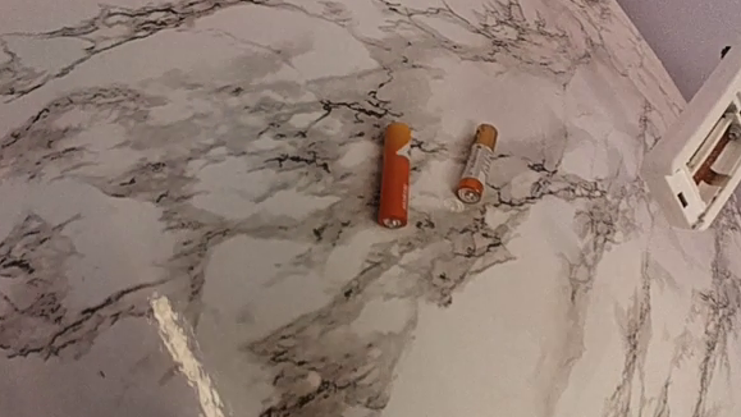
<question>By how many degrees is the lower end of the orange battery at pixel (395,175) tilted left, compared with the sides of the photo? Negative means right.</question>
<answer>2</answer>
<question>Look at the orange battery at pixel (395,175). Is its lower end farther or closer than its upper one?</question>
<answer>Closer</answer>
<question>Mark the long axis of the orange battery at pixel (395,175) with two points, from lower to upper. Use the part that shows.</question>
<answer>(393,228) and (397,123)</answer>
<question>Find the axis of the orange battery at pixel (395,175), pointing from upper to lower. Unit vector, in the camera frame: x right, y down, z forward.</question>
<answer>(-0.06, 0.88, -0.47)</answer>
